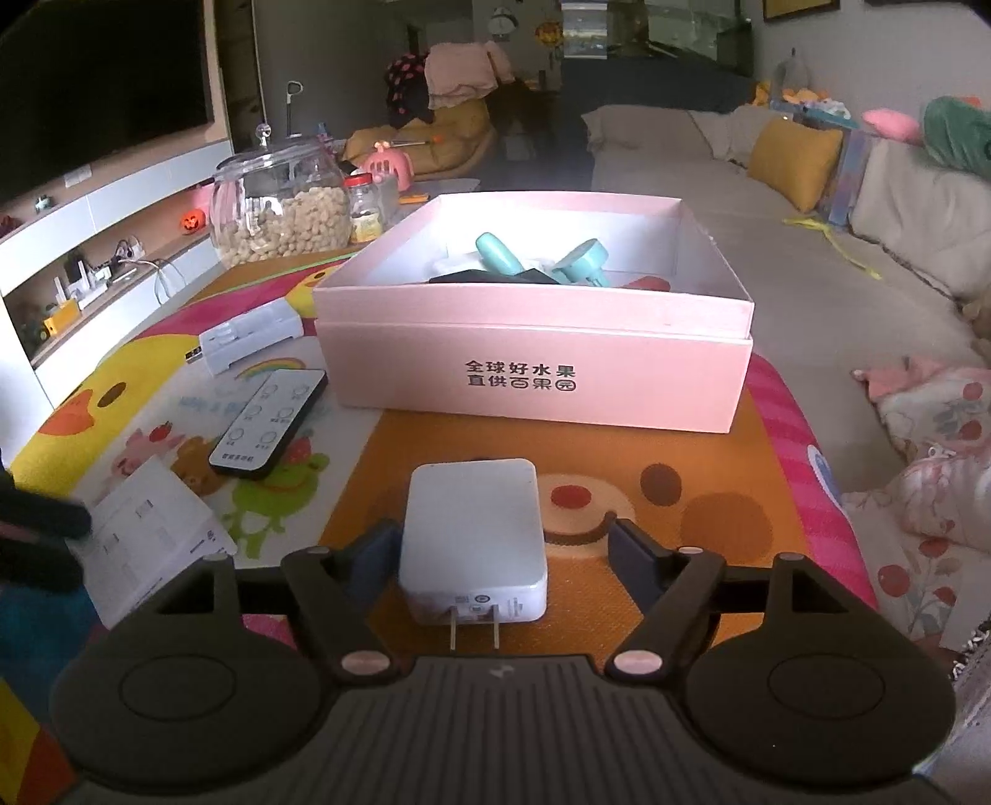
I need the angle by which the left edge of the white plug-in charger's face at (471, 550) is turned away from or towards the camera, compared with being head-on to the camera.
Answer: 7 degrees away
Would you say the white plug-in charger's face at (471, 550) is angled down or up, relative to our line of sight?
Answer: up
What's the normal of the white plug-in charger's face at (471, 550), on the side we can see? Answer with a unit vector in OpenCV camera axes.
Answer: (-0.06, -0.80, -0.60)
